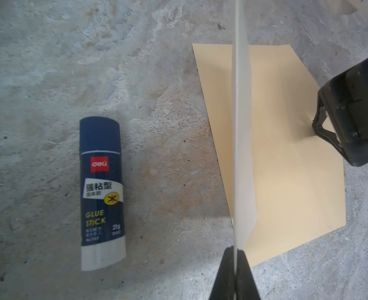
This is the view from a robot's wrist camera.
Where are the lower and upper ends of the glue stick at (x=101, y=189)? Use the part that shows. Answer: (x=104, y=267) and (x=99, y=116)
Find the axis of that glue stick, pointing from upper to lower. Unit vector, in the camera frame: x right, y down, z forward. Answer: x=0.11, y=0.96, z=-0.25
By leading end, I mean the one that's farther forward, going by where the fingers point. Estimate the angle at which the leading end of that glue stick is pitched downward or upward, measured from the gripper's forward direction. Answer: Up by 54°
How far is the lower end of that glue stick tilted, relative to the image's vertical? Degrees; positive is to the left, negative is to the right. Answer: -2
